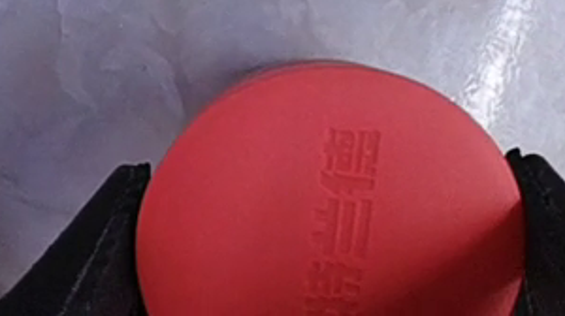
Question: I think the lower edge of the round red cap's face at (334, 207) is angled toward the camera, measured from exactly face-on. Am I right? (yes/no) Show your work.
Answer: Normal (right, down, forward): (0.03, 0.10, -1.00)
Result: No.

